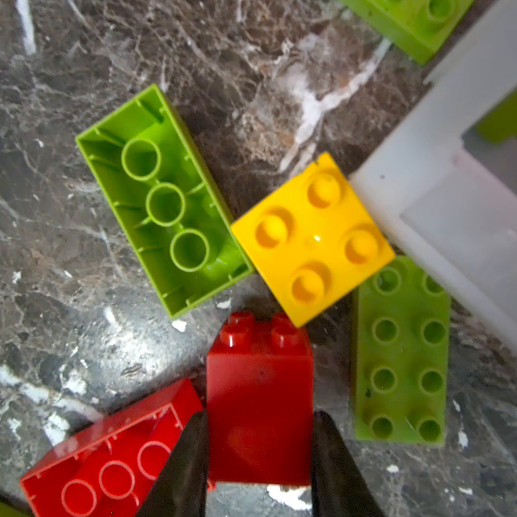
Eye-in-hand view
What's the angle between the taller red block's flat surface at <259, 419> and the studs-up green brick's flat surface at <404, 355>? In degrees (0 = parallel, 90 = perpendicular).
6°.
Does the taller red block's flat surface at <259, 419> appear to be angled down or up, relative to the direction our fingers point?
Up.
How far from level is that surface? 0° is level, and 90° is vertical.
7°.
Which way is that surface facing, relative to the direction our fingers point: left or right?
Left.
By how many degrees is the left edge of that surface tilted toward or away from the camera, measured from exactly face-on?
Away by 7°.
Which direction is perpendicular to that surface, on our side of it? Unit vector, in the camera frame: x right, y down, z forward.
[-0.12, -0.03, -0.99]
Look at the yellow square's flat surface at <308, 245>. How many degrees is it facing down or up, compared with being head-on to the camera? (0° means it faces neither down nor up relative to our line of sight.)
Down by 2°.
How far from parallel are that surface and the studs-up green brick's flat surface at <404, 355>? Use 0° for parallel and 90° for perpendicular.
1°.
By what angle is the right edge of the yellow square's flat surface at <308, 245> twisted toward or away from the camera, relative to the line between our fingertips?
Toward by 5°.
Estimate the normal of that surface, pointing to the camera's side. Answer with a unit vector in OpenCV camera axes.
[-0.06, 0.08, -0.99]
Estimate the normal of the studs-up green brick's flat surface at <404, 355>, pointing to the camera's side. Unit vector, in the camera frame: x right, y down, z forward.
[-0.07, 0.06, -1.00]
